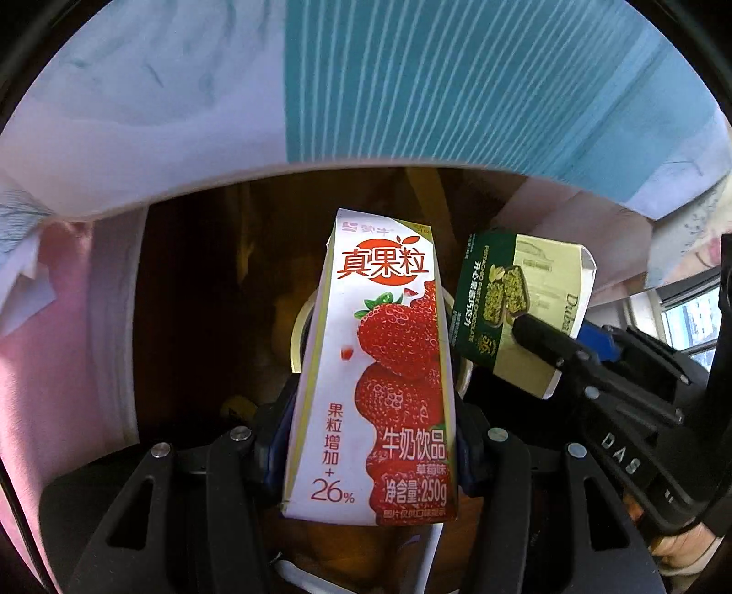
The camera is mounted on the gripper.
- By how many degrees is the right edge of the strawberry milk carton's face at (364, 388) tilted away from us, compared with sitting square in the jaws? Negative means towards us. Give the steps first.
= Normal (right, down, forward): [0.17, -0.62, -0.77]
Line between the fingertips: [1.00, 0.01, 0.02]
Result: 9
